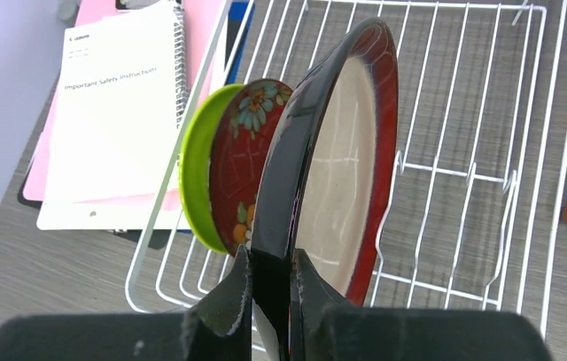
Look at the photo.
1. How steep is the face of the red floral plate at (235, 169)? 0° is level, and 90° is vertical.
70 deg
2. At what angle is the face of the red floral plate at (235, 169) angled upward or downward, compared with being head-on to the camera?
downward by 1 deg
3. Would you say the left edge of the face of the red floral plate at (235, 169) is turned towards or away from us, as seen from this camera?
towards us
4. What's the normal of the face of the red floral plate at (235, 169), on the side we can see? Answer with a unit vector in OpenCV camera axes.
[0.82, 0.04, -0.57]
